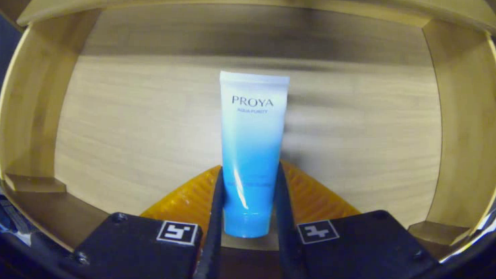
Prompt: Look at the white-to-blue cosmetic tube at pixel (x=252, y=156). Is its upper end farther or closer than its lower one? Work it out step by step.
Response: Ends: upper (x=255, y=71); lower (x=248, y=238)
Axis, lower to upper (right, down, forward): [0.03, -0.99, -0.17]
Result: Closer

